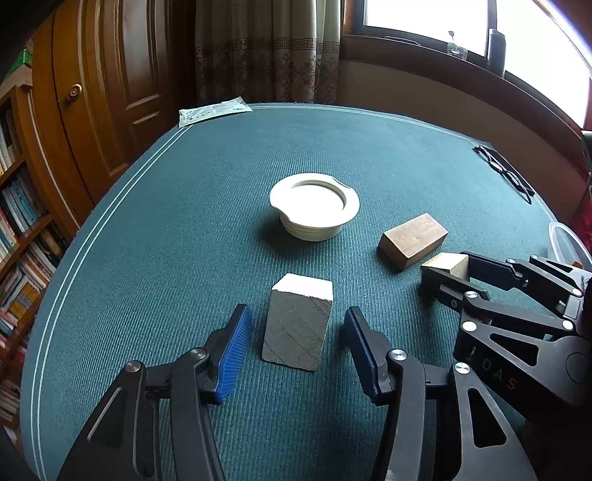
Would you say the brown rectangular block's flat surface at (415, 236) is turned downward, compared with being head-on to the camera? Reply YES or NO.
NO
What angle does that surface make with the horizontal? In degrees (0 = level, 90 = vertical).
0 degrees
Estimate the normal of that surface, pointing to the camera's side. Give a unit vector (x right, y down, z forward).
[0.02, -0.66, -0.75]
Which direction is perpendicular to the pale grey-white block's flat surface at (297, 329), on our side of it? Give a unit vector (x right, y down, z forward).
[-0.16, 0.03, -0.99]
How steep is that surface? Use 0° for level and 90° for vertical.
45 degrees
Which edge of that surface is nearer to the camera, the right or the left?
the right edge
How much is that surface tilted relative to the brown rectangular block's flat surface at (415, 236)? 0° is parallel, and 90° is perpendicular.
44 degrees
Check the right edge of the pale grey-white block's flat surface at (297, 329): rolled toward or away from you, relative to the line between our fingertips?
toward me
